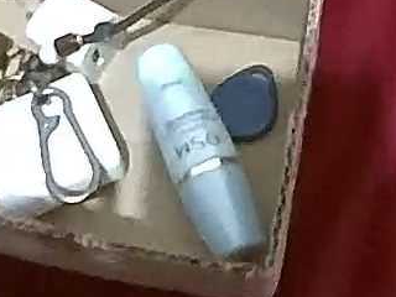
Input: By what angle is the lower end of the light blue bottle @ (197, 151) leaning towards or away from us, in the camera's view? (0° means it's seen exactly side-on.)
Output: Towards by 20 deg
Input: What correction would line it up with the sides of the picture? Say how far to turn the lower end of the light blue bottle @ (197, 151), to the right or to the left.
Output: Turn it left by 22 deg
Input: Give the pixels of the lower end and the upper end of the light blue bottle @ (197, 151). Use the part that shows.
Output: (241, 256) and (154, 45)
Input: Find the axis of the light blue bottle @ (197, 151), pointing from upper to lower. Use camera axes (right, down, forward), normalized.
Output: (0.36, 0.87, -0.34)
